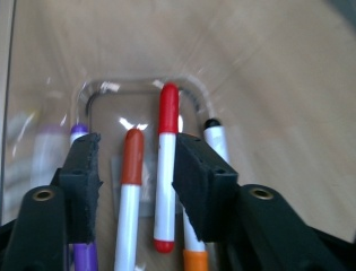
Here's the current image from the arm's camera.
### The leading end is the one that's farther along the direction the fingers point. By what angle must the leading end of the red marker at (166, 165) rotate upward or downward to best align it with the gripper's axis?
turn it 60 deg down

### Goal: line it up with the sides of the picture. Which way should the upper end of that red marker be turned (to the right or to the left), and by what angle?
turn it 2 deg left

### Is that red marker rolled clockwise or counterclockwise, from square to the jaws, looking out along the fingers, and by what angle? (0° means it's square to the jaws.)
4 deg CW

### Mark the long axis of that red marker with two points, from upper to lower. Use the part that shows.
(168, 83) and (163, 252)

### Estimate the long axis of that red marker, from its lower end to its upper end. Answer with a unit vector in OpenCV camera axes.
x=0.02, y=-0.98, z=0.22

